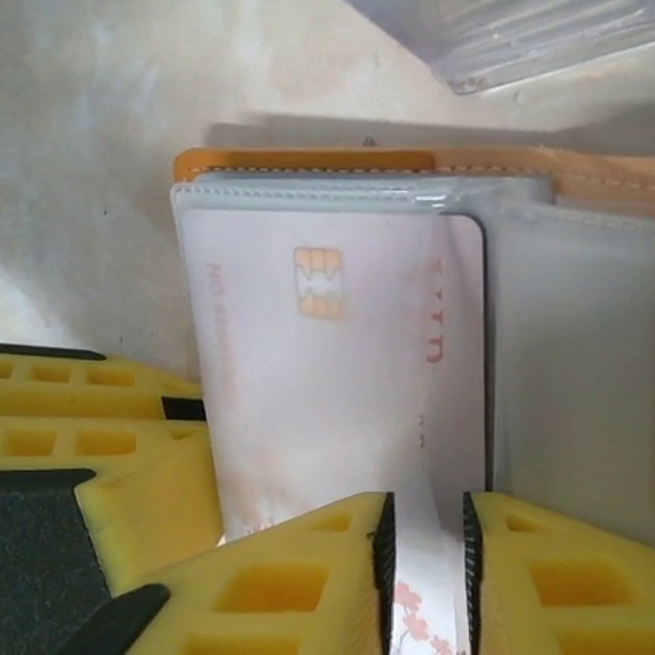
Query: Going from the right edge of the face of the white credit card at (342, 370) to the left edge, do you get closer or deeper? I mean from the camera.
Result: deeper
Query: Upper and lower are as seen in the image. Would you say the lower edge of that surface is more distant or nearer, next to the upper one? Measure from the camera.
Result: more distant
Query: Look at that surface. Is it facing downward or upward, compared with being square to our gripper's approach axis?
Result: upward
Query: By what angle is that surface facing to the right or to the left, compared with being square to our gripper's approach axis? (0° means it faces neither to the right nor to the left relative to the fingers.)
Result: to the left by 28 degrees
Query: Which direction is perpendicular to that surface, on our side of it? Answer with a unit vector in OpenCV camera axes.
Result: [-0.59, 0.30, -0.75]
